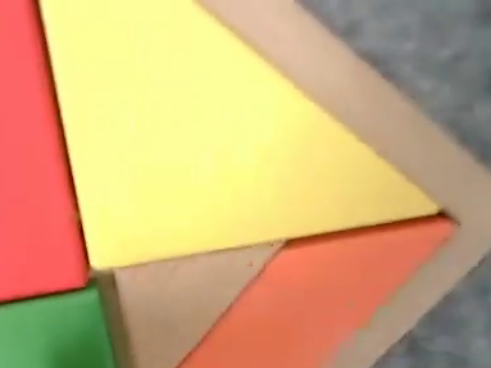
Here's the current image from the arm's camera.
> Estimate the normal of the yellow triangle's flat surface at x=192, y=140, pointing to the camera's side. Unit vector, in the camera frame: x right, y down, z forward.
[0.25, 0.19, -0.95]
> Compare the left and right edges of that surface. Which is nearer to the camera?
The left edge
